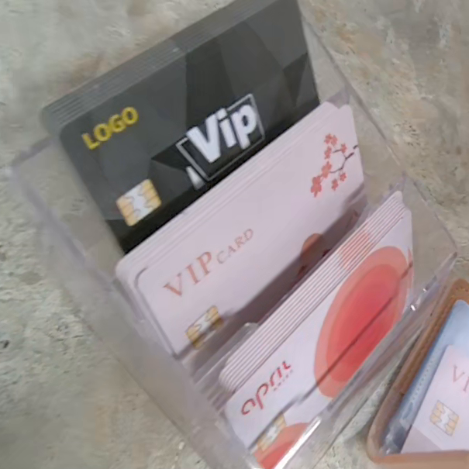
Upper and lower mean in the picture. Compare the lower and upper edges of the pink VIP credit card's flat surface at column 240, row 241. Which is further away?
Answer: the lower edge
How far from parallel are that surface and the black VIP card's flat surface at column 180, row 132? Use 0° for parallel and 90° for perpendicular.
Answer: 3°
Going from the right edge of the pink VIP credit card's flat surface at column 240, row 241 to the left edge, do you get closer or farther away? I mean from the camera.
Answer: closer
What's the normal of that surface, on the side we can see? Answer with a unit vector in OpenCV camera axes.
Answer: (0.55, 0.23, -0.81)
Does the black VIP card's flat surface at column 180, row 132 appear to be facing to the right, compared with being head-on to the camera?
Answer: yes
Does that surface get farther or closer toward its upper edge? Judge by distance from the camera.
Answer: closer
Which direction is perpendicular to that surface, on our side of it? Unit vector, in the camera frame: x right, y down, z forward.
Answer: (0.53, 0.28, -0.80)
